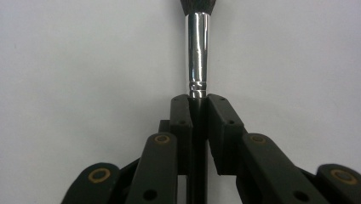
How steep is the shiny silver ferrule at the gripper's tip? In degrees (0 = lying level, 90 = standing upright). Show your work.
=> Ends: upper (197,13); lower (196,97)
Axis, lower to upper (right, down, forward): x=0.00, y=-0.99, z=-0.13
Up: x=-0.07, y=-0.08, z=-0.99
Result: 12°.
